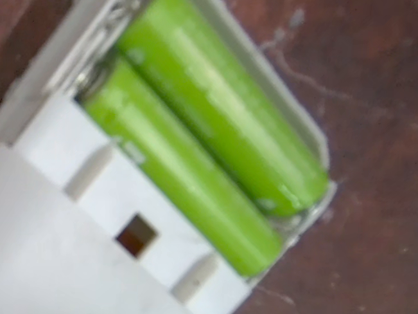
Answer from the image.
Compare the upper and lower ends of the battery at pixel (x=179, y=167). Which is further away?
Lower
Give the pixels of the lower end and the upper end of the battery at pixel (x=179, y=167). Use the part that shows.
(x=267, y=268) and (x=99, y=75)
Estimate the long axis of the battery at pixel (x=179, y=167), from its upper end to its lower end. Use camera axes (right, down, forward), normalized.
[0.52, 0.67, 0.53]
